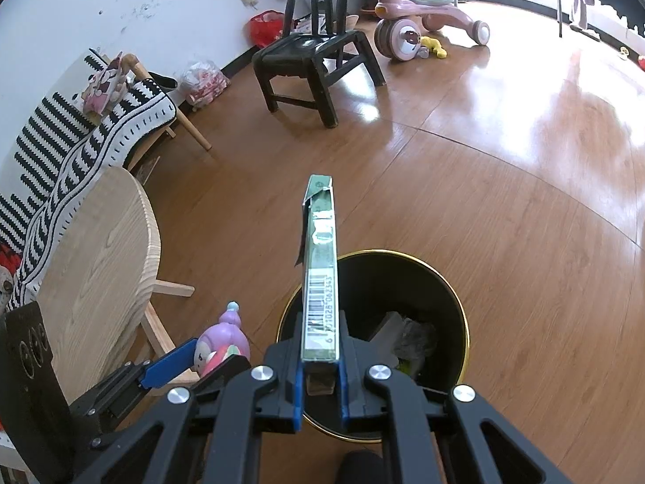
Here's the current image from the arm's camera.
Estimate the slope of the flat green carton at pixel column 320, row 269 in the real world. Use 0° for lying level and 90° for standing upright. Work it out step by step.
Ends: upper column 319, row 175; lower column 321, row 364
Axis, lower to upper (right, down, forward): x=-0.01, y=-0.73, z=0.69
Up: x=-0.33, y=-0.47, z=-0.82
Result: 13 degrees
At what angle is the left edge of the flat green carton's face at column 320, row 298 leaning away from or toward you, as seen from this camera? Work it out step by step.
Normal (right, down, forward): x=0.01, y=-0.69, z=-0.72
Result: 0 degrees
